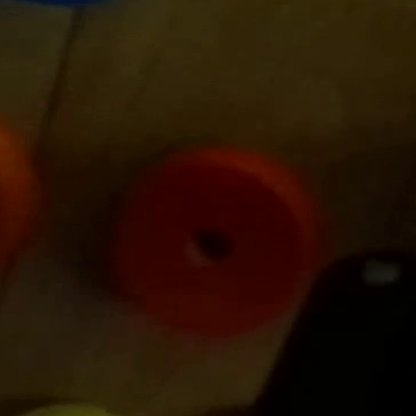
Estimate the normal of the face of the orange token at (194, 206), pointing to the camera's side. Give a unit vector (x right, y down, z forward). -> x=-0.38, y=0.33, z=-0.86
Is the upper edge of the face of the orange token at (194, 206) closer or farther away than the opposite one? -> closer
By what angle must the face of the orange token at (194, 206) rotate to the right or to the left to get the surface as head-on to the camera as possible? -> turn it 24° right
